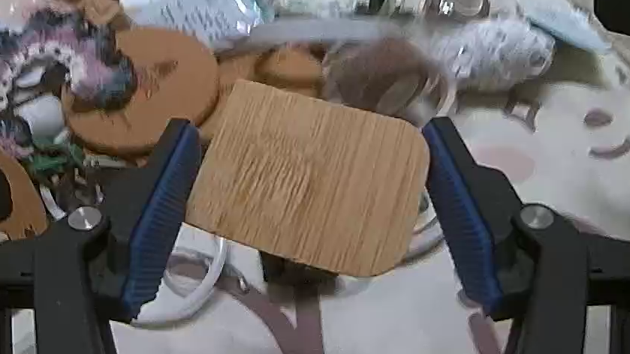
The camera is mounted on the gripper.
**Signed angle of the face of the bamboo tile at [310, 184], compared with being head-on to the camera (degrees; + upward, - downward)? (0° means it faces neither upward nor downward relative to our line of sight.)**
11

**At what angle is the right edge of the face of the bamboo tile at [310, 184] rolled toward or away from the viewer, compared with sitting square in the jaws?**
toward the viewer by 2 degrees

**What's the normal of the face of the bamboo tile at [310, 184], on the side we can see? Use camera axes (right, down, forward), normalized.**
x=-0.01, y=-0.21, z=-0.98

